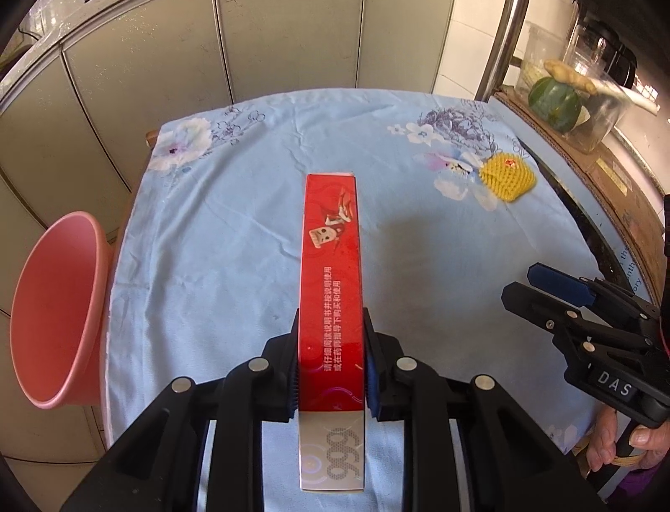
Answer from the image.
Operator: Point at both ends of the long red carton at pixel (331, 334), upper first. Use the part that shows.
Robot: (329, 173) and (333, 491)
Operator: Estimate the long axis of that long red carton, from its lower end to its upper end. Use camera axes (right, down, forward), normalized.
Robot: [-0.01, -0.94, 0.35]
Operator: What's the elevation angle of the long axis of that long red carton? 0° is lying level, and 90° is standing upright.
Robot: 9 deg.
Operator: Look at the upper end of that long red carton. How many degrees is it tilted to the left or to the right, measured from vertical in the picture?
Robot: Left by 1 deg.
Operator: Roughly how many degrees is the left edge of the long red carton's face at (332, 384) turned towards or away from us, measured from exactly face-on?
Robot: Towards by 4 deg.
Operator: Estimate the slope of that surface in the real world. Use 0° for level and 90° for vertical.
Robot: 10 deg.
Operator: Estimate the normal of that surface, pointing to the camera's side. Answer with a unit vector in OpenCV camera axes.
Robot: [0.08, -0.33, -0.94]
